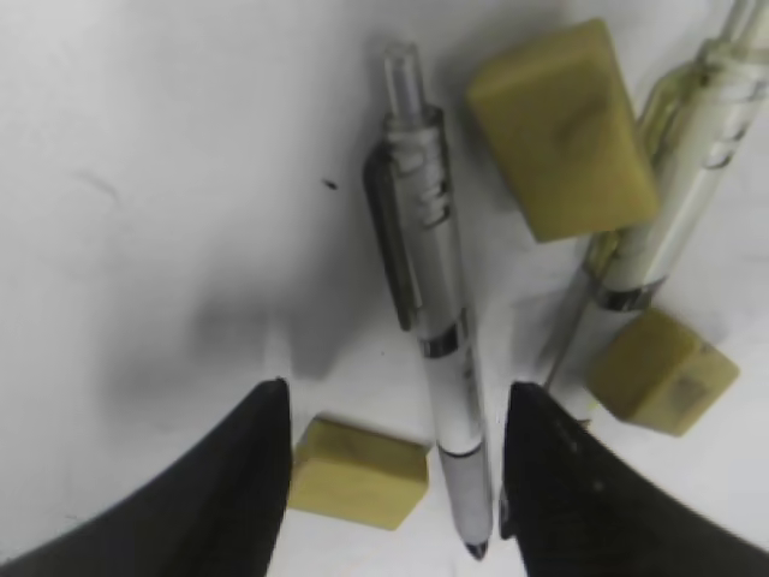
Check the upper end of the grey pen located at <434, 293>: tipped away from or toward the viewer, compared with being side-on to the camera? Toward.
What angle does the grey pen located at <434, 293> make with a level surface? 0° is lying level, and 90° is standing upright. 2 deg.
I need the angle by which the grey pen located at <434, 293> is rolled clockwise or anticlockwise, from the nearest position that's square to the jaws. Anticlockwise by 11 deg.
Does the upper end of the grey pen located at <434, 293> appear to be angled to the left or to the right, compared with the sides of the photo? Left.
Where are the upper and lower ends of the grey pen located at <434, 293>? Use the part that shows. <391, 44> and <481, 558>
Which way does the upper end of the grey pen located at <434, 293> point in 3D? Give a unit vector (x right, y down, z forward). (-0.18, -0.79, -0.58)
